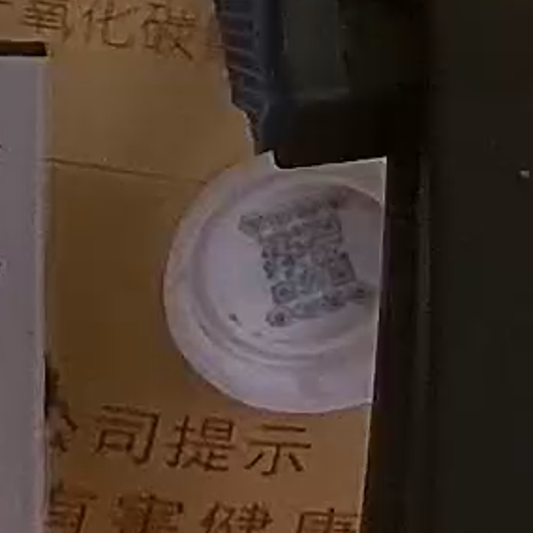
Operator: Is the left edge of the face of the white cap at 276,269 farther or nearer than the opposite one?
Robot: Nearer
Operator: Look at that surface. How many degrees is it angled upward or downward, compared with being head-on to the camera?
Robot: Downward by 9°
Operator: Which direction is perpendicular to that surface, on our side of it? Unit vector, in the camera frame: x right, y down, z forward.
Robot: x=0.39, y=0.13, z=-0.91
